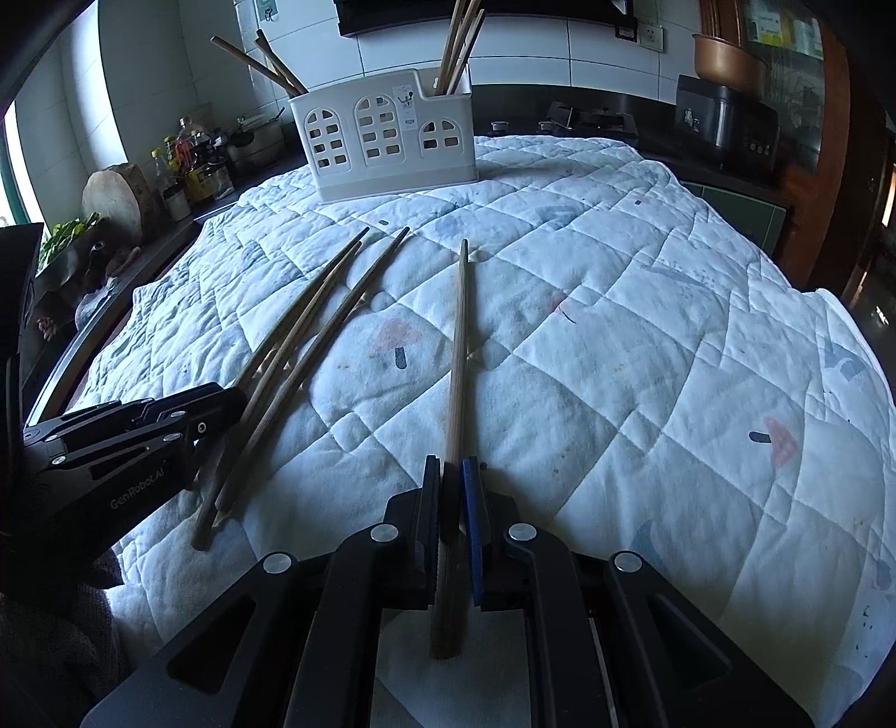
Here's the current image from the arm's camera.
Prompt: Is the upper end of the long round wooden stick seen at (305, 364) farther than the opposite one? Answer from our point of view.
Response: yes

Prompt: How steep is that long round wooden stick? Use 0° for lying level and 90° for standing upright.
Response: 0 degrees

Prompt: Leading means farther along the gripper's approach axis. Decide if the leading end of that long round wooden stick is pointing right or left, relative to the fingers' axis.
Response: right

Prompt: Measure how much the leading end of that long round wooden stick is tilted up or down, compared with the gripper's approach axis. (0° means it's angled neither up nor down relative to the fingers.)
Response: up by 38 degrees

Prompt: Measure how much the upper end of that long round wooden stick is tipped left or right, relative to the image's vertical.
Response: right by 34 degrees

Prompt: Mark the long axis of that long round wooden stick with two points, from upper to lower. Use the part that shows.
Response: (410, 229) and (218, 510)

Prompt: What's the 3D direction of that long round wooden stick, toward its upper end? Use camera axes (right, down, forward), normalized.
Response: x=0.30, y=-0.73, z=0.61

